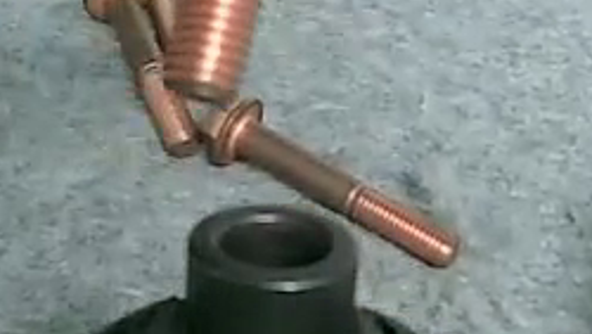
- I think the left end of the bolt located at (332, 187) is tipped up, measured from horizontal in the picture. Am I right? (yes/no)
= Yes.
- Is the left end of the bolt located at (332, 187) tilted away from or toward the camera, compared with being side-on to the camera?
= Away.
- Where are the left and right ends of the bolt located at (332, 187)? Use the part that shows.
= (210, 118) and (456, 256)
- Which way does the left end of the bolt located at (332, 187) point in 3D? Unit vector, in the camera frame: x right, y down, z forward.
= [-0.82, -0.46, 0.33]
